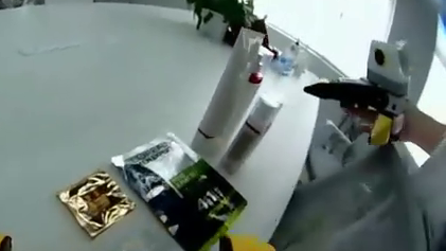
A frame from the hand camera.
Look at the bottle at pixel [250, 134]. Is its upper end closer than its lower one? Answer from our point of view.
Yes

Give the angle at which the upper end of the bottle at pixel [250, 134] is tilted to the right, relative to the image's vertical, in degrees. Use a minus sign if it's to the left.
33

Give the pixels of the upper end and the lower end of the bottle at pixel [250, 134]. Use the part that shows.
[273, 96] and [225, 171]

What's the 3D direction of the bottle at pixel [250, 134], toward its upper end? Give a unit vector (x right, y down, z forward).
(0.46, -0.77, -0.45)

